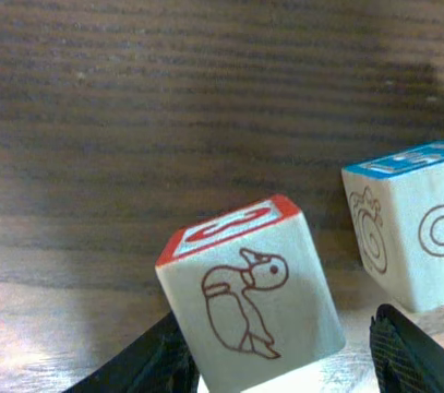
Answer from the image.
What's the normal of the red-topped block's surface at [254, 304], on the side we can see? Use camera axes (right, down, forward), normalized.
[-0.06, 0.17, -0.98]

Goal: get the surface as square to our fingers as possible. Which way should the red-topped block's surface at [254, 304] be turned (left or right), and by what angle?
turn it 7 degrees left

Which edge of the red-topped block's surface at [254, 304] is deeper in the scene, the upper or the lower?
lower

